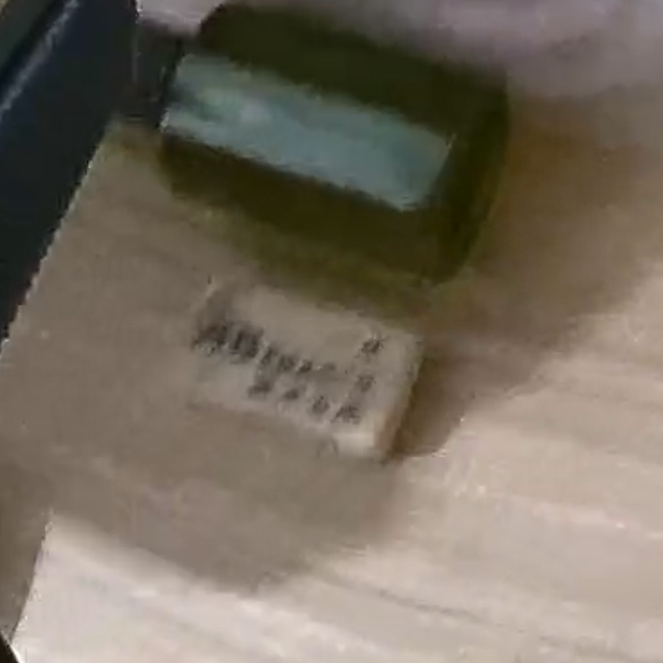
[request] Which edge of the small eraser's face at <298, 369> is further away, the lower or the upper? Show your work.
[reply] Normal (right, down, forward): x=-0.18, y=-0.33, z=-0.93
Result: upper
